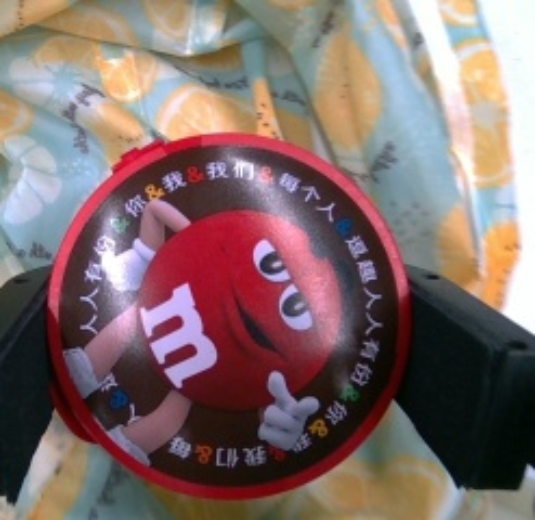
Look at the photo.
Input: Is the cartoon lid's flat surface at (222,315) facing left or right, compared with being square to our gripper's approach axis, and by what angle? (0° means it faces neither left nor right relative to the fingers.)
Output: Right by 1 deg.
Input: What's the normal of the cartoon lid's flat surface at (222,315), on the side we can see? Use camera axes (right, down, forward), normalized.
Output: [0.20, -0.03, -0.98]
